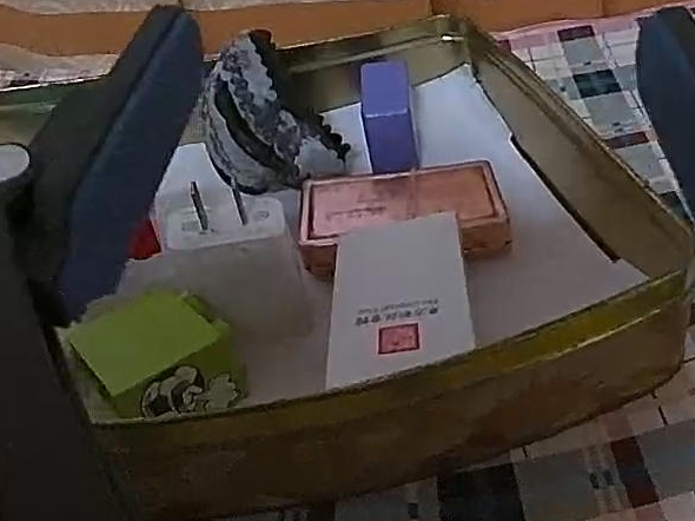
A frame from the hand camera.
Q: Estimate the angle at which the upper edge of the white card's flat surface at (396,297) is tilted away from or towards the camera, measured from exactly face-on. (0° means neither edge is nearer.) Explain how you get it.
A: Normal (right, down, forward): x=-0.20, y=-0.73, z=-0.66
Result: 44° away from the camera
